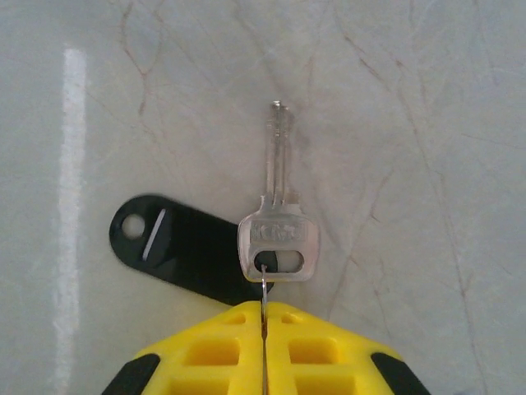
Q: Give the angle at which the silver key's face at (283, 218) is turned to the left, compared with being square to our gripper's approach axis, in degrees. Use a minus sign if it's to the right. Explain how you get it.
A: Normal (right, down, forward): x=0.12, y=-0.05, z=-0.99
Fingers: x=-0.01, y=-0.44, z=0.90
Result: -8
